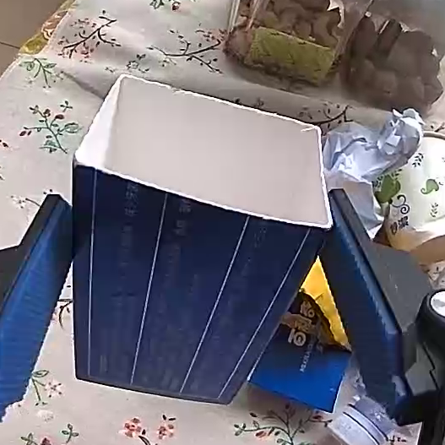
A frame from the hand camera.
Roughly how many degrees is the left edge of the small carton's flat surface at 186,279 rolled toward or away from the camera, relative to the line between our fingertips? 5 degrees away
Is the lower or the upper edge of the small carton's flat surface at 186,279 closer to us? upper
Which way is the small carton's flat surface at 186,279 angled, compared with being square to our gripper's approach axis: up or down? down
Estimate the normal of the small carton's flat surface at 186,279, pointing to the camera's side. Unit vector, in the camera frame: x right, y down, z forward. (-0.04, 0.70, -0.72)
